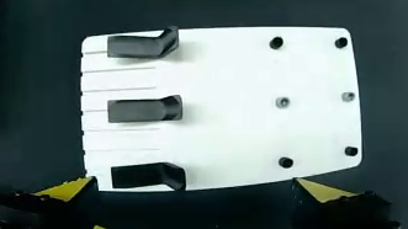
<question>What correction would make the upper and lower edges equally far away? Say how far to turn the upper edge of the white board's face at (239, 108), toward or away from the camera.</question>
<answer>turn it 2° toward the camera</answer>
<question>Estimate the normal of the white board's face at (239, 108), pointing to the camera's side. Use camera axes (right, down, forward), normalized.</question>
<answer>x=0.05, y=-0.01, z=-1.00</answer>
